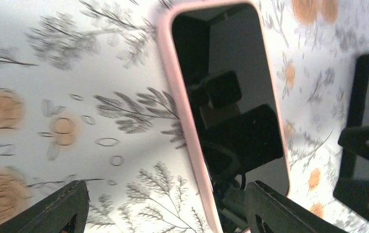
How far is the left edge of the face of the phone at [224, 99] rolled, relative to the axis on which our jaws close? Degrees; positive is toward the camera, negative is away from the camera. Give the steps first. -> Normal (right, down, forward): x=0.52, y=0.04, z=-0.85
Line between the fingertips: x=1.00, y=-0.01, z=0.08
Result: 27
